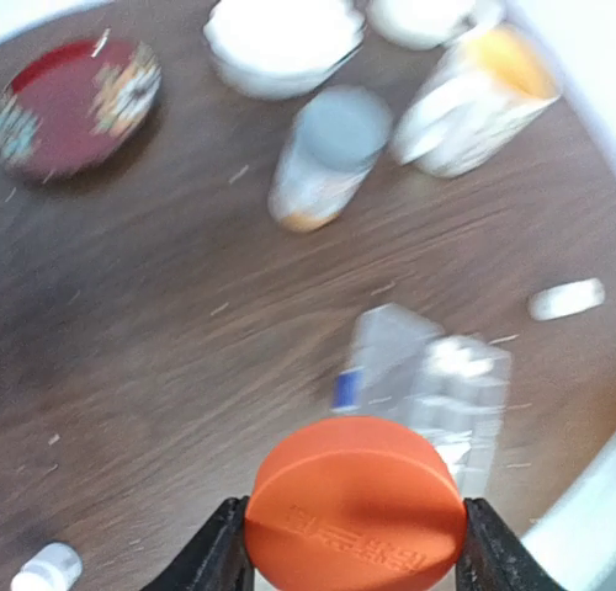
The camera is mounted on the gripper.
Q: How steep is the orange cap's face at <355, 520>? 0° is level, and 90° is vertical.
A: 27 degrees
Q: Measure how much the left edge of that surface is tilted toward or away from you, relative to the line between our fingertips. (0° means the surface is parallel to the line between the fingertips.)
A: 2 degrees away
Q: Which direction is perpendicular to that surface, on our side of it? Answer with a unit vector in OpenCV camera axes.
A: x=-0.14, y=0.07, z=-0.99
